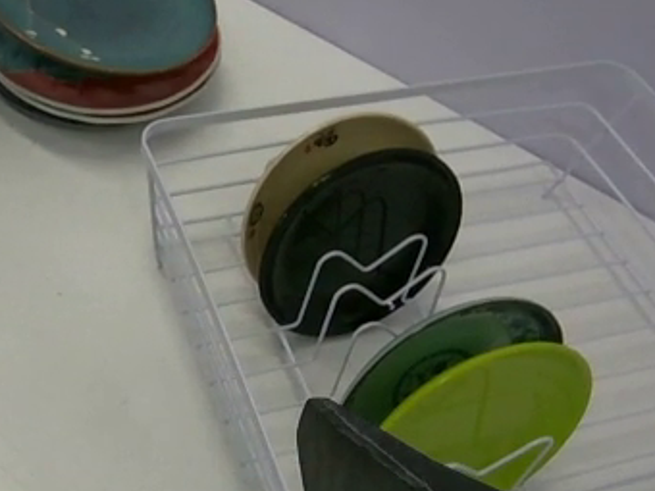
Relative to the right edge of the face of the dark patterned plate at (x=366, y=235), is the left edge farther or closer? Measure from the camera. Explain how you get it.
Normal (right, down, forward): [0.40, 0.47, -0.79]
Result: closer
